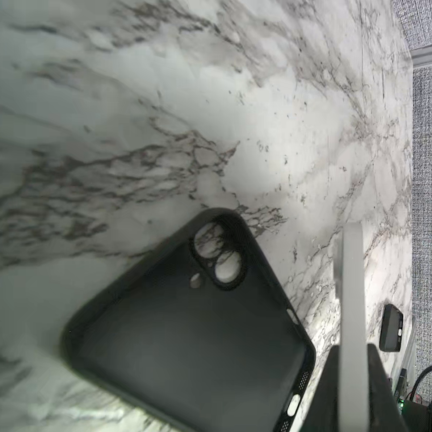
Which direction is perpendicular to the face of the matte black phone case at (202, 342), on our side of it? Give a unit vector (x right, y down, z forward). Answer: [0.61, 0.02, -0.79]
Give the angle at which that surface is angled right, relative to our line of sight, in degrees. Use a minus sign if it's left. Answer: 39
